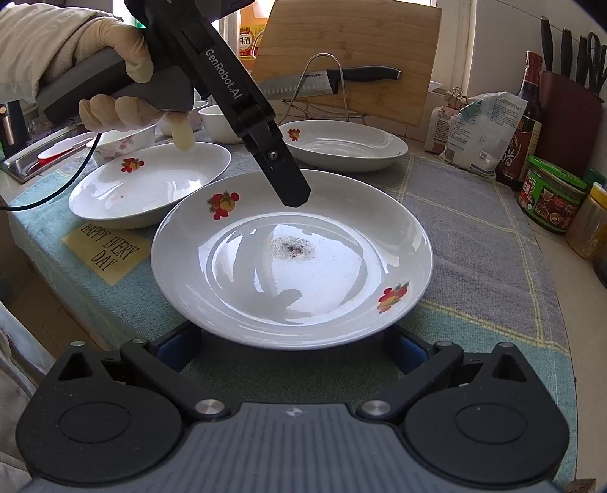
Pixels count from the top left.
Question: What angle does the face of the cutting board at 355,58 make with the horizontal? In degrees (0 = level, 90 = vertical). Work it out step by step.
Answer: Normal (right, down, forward): (-0.45, 0.18, -0.88)
Up: (0.05, -0.78, -0.62)
Result: 68 degrees.

